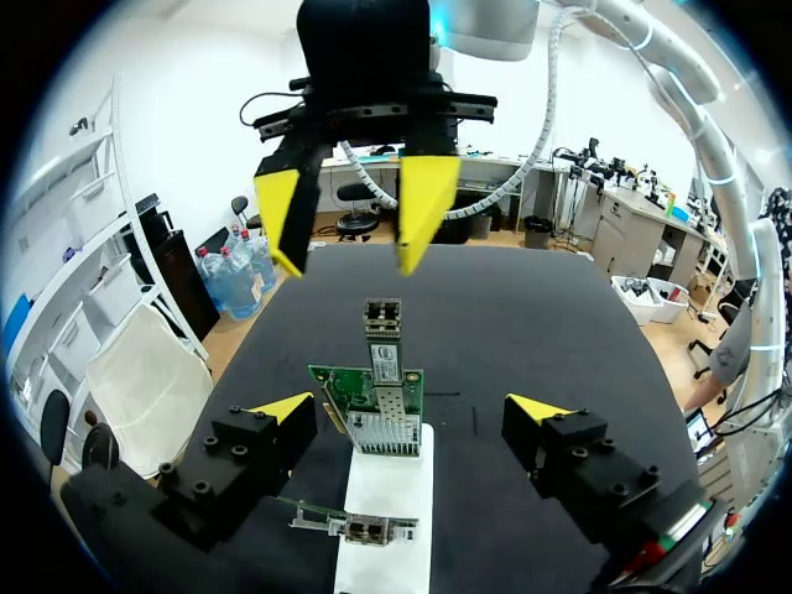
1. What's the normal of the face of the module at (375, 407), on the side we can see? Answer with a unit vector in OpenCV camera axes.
[-0.05, 0.57, -0.82]
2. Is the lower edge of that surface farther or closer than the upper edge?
Farther
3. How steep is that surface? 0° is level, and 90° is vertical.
87 degrees
